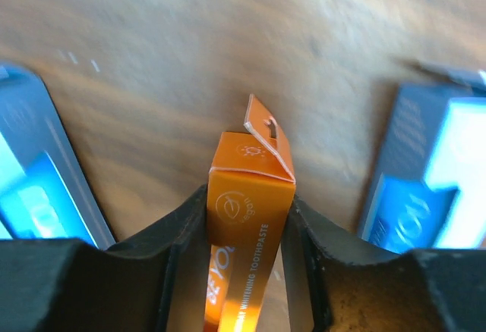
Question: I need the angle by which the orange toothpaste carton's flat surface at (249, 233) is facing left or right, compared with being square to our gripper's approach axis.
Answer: 1° left

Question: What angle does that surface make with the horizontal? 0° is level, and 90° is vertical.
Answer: 3°

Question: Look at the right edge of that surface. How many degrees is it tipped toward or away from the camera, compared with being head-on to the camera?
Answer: 1° toward

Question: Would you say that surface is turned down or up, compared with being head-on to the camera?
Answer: down

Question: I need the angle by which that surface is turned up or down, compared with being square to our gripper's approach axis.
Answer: 23° up

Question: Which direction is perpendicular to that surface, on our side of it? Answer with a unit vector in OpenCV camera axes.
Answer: x=-0.03, y=0.49, z=-0.87

